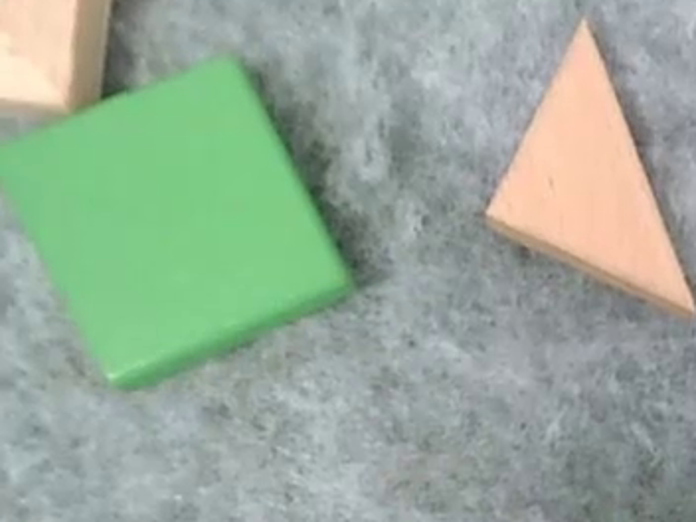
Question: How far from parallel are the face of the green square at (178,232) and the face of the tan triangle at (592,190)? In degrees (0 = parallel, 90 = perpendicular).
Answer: 6 deg

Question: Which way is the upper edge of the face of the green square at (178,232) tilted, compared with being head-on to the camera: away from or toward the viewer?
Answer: away from the viewer

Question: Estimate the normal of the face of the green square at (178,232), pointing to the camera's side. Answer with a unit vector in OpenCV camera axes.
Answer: x=-0.06, y=-0.16, z=-0.98

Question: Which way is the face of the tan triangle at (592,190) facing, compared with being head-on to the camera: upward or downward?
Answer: upward

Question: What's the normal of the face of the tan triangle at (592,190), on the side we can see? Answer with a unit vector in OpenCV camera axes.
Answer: x=-0.16, y=-0.15, z=-0.97

